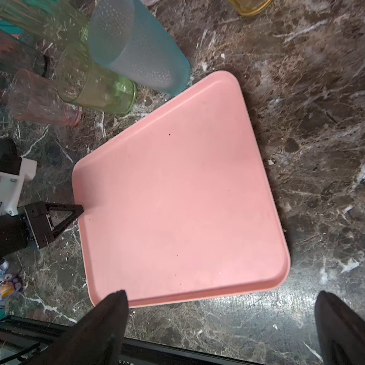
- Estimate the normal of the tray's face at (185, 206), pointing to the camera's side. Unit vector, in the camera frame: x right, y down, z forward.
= x=-0.60, y=-0.03, z=-0.80
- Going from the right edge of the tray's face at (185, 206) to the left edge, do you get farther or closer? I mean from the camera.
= Farther
